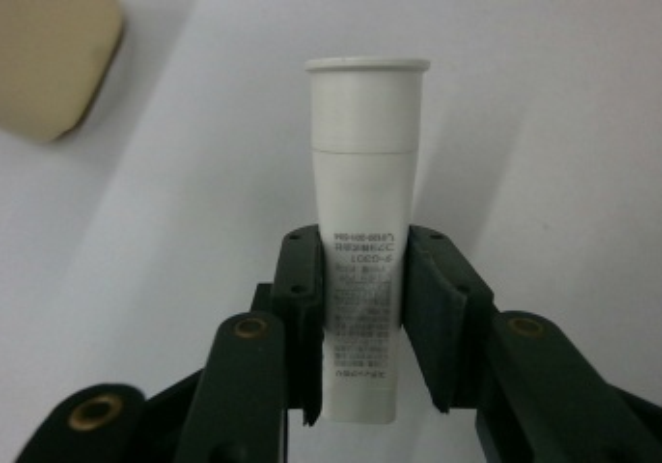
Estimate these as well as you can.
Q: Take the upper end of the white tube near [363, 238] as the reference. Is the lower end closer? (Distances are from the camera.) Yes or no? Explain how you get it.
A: Ends: lower [362, 422]; upper [363, 57]
Axis, upper to lower (right, down, forward): [0.02, 0.96, 0.29]
Result: no
